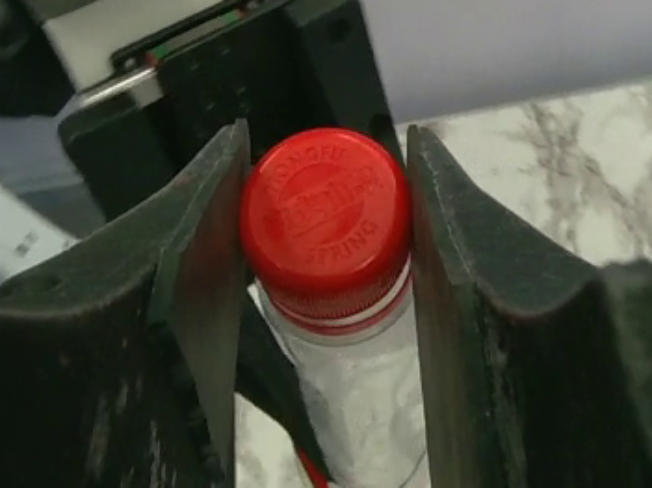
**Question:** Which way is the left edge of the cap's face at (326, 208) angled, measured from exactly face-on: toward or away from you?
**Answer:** away

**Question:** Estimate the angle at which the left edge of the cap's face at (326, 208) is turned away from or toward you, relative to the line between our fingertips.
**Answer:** away by 6°

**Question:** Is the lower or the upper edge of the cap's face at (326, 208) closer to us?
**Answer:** lower

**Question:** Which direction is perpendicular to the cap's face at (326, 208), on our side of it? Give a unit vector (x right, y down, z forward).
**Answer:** (-0.16, -0.40, -0.90)

